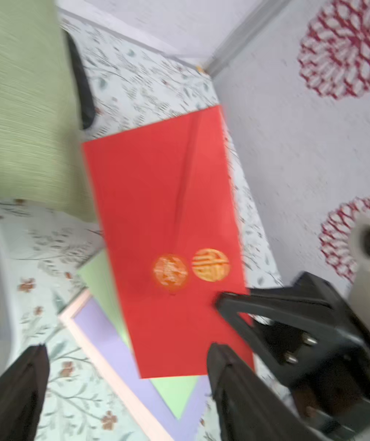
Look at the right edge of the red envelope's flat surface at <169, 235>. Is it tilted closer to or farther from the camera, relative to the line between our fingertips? closer to the camera
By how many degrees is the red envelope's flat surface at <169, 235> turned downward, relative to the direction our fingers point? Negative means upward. -16
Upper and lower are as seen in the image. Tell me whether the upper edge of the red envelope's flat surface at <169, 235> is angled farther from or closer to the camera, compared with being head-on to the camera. closer to the camera
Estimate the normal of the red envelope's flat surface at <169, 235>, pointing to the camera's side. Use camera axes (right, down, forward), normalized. [-0.06, 0.20, -0.98]
